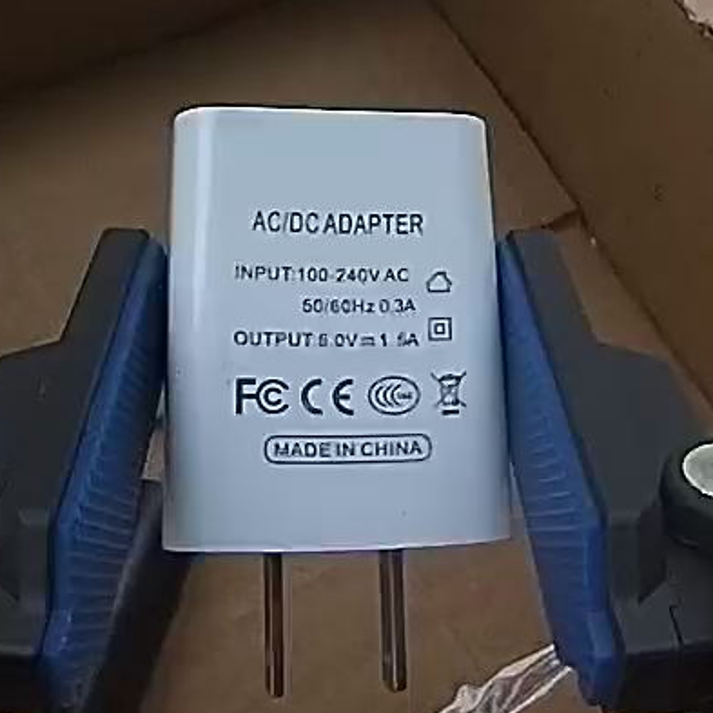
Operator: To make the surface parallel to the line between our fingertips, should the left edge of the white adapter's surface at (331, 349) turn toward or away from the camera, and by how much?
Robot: Turn it away from the camera by 7 degrees
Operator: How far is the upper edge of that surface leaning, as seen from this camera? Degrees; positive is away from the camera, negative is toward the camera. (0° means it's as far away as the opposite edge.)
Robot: 2
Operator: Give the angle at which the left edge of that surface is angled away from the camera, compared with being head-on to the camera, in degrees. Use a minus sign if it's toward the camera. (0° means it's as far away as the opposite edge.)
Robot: -8
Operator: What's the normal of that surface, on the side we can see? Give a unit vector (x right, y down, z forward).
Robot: (0.15, -0.04, -0.99)
